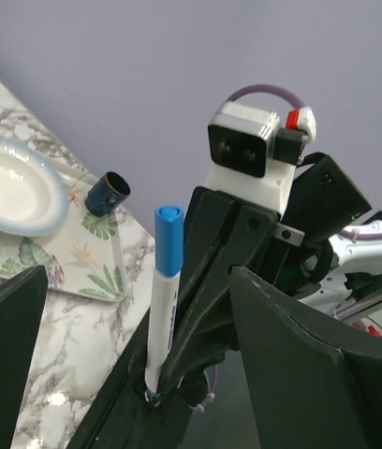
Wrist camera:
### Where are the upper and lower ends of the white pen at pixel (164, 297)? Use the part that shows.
(174, 206) and (153, 396)

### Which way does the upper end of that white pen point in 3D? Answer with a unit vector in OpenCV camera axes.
[0.12, -0.85, -0.51]

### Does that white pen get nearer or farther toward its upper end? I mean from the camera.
nearer

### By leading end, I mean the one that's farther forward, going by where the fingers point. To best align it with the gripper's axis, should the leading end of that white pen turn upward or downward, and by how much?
turn it 72° down

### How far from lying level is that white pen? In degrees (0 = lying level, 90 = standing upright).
53°

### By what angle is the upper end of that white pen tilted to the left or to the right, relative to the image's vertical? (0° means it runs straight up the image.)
6° right

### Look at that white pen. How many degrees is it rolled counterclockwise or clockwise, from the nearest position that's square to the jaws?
4° CW

